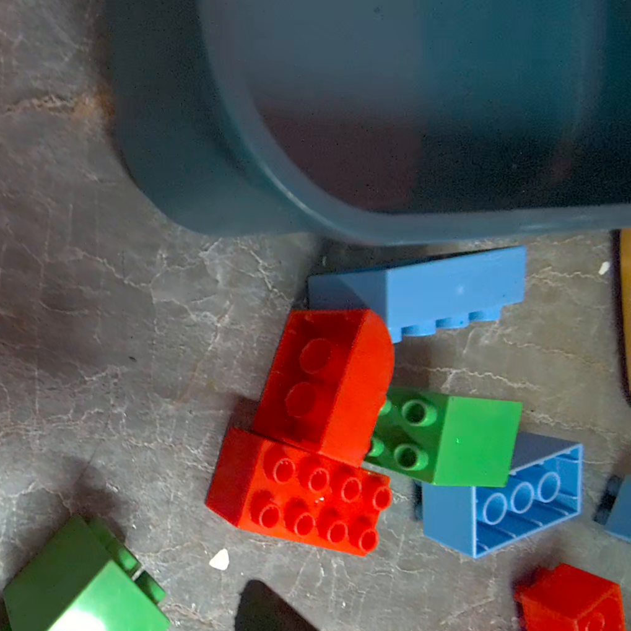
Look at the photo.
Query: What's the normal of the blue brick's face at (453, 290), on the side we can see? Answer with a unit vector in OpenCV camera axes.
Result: x=0.73, y=0.07, z=-0.68
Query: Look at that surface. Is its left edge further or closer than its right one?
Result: closer
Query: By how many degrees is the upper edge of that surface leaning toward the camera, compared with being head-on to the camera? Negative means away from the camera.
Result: 5
